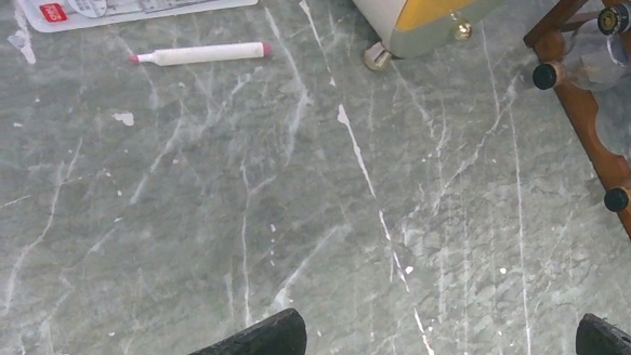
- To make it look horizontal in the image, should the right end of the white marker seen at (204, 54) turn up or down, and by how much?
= turn it down by 4°
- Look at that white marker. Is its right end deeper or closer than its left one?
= deeper
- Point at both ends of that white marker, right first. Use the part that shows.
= (270, 49) and (130, 59)
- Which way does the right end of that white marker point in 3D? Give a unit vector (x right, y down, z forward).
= (0.89, -0.25, 0.39)
